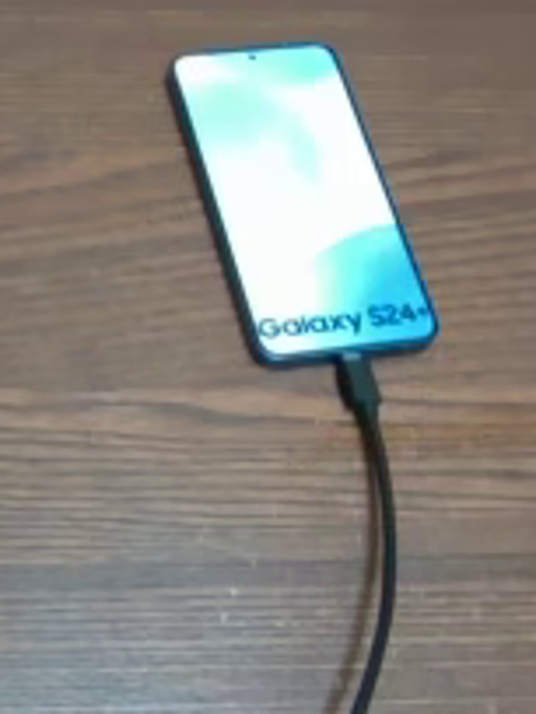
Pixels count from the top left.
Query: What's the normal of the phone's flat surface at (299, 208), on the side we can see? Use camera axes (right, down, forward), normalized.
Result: (0.26, -0.56, -0.78)
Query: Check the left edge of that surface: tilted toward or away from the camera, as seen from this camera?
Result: toward
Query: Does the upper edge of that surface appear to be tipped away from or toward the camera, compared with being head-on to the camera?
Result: away
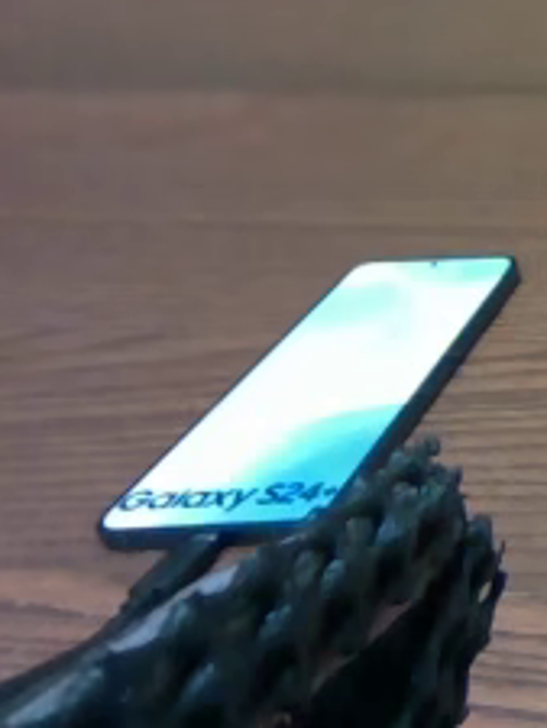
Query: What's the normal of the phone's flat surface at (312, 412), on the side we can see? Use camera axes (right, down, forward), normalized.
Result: (-0.33, -0.81, -0.48)
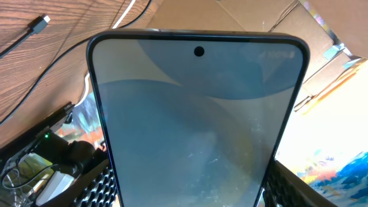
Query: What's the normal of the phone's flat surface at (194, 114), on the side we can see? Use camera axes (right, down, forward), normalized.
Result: (0.00, 0.47, -0.88)
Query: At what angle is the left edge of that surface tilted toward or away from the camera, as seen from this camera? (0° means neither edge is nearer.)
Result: 3 deg toward
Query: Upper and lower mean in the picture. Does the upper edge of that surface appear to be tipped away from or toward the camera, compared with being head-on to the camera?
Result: toward
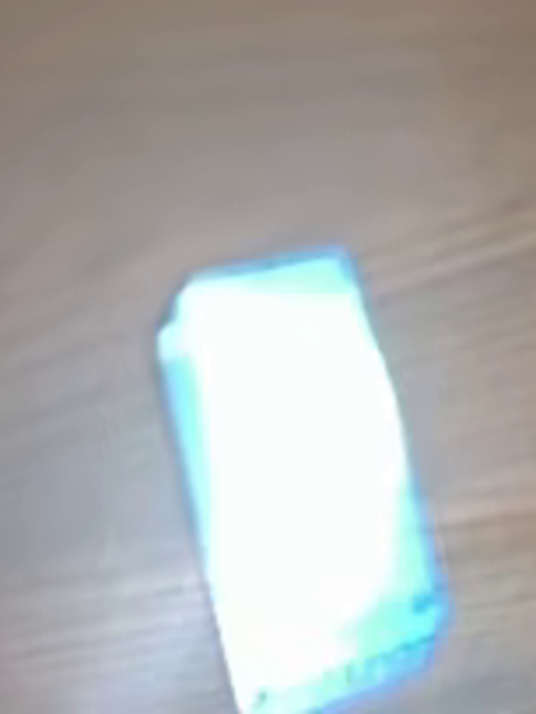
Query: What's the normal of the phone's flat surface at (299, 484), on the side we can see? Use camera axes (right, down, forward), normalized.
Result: (0.10, -0.30, -0.95)
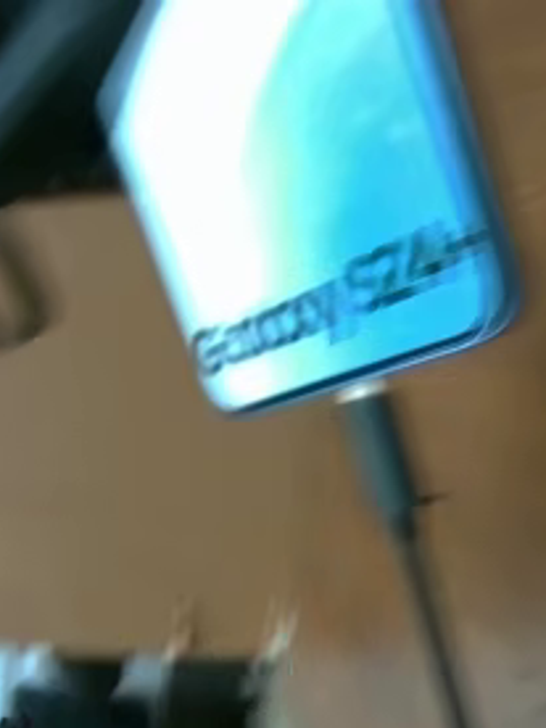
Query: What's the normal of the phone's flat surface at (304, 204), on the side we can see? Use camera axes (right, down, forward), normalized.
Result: (-0.74, 0.23, -0.63)
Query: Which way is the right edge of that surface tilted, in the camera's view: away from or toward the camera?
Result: toward
